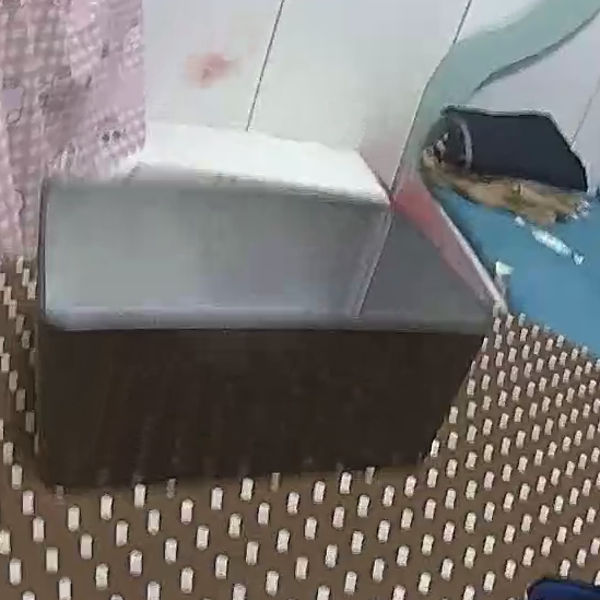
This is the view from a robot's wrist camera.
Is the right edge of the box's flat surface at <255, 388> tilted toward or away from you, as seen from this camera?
Away.
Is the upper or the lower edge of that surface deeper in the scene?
Lower.
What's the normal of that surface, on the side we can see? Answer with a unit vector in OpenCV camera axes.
[0.30, 0.56, -0.77]
